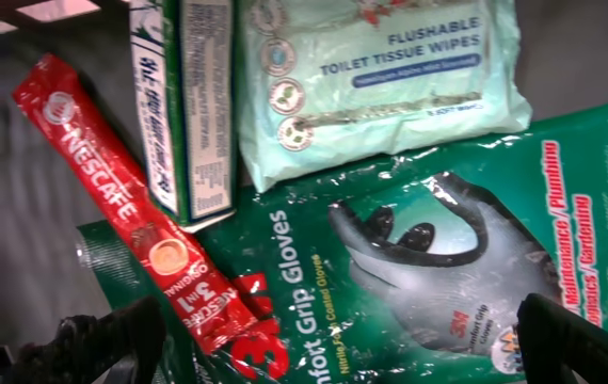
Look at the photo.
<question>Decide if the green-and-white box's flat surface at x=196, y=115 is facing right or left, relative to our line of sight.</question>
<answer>right</answer>
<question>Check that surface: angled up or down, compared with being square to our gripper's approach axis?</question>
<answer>down</answer>
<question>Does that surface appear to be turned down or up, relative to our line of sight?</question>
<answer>down</answer>
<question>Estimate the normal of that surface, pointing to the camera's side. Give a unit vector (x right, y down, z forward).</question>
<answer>(0.62, 0.48, -0.62)</answer>
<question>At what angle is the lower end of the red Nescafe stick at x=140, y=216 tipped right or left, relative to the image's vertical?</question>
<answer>right by 37 deg</answer>
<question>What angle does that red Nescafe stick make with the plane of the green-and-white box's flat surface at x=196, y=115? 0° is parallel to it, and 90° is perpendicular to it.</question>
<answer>50 deg</answer>
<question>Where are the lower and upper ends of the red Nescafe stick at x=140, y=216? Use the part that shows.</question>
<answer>x=234, y=340 and x=22, y=62</answer>
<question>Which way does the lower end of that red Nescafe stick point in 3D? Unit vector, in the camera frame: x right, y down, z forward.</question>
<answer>(0.59, 0.81, -0.02)</answer>
